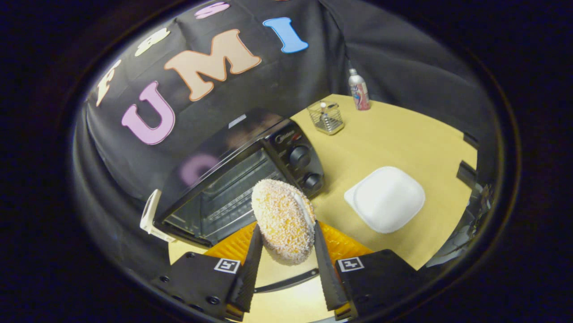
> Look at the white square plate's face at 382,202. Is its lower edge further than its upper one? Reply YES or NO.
NO
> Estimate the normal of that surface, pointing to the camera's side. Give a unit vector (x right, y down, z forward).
[-0.49, -0.58, -0.66]
